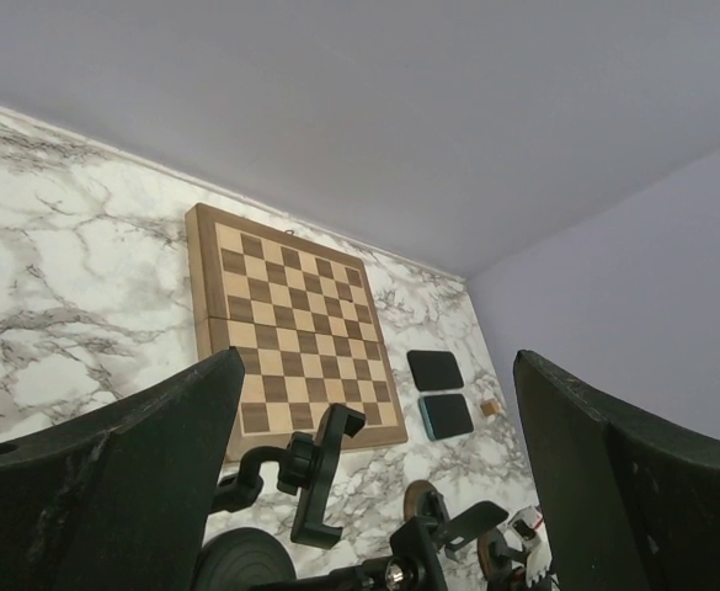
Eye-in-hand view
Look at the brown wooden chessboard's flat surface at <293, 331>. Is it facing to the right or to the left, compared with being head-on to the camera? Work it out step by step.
Normal (right, down, forward): (0.73, -0.42, -0.54)
Result: right
